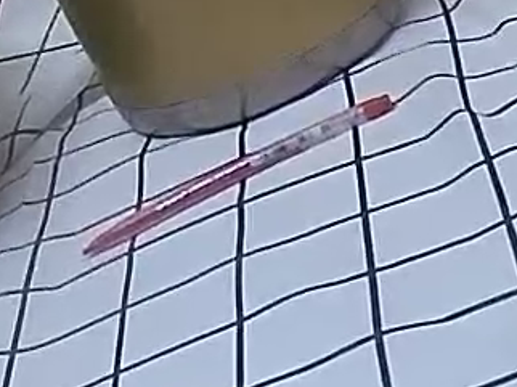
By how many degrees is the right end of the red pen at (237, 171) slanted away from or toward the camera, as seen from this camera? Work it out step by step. Ends: right (395, 100); left (83, 252)
Axis, left to right (right, down, forward): x=0.90, y=-0.42, z=-0.08
Result: 5 degrees toward
